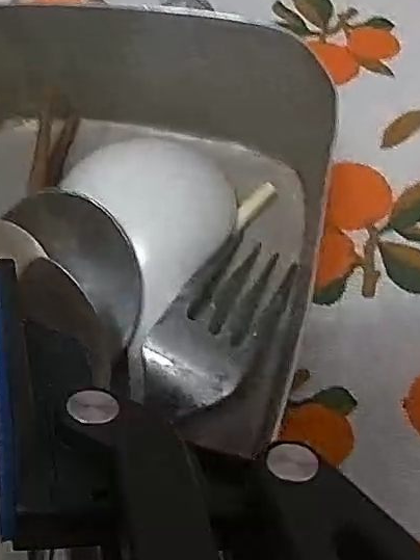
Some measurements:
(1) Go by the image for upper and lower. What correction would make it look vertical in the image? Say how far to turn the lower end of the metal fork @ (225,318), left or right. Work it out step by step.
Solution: Ends: lower (156,411); upper (287,220)
Result: turn it right by 34°
